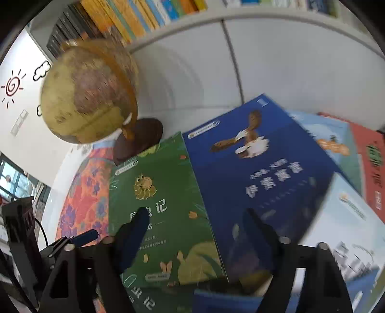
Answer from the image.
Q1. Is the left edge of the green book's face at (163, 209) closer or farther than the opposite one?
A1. farther

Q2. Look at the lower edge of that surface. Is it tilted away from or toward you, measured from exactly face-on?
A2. toward

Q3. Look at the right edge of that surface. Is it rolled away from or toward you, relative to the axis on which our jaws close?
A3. toward

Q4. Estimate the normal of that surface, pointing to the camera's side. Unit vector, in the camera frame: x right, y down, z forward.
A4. [-0.37, -0.56, -0.74]

